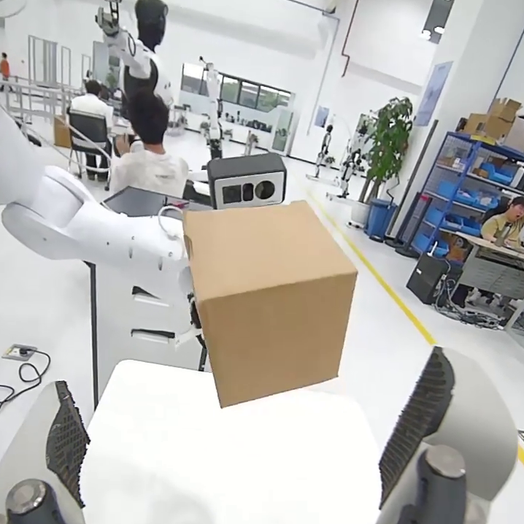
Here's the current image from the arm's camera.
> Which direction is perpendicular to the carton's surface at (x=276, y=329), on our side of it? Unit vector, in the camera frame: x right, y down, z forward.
[0.26, 0.44, -0.86]
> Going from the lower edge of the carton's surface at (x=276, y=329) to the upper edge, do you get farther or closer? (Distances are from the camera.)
closer
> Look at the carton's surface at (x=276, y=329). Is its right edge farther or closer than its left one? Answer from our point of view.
farther
